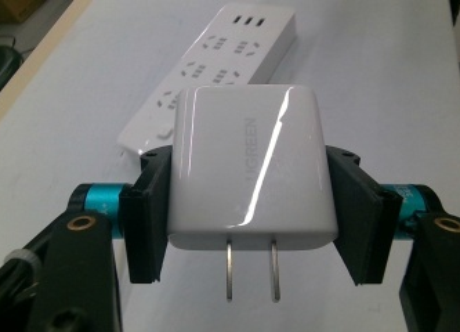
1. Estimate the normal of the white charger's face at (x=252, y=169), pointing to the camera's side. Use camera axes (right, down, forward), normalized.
x=0.00, y=-0.47, z=-0.88
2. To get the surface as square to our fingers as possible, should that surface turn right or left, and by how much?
turn it 2° right
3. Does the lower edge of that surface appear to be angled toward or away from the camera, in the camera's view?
toward the camera
